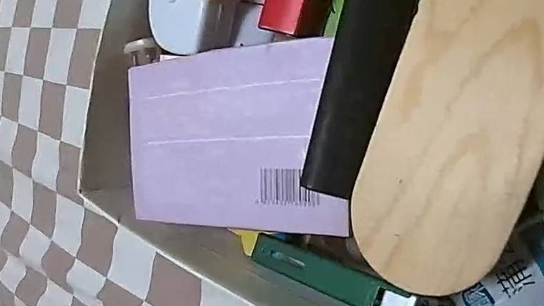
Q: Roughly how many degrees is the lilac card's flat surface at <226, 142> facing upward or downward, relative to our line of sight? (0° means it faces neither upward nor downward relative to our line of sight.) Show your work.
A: Normal (right, down, forward): x=-0.47, y=0.04, z=-0.88
Result: downward by 2°
